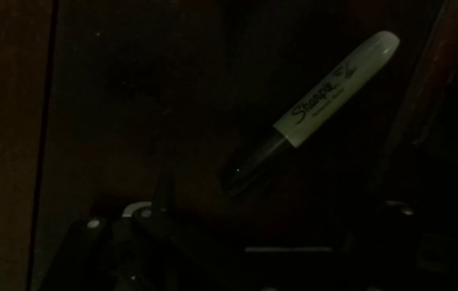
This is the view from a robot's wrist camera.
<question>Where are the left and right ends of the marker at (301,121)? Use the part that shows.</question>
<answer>(224,191) and (395,35)</answer>
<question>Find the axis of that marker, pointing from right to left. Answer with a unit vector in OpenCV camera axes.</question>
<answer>(-0.72, 0.69, 0.12)</answer>
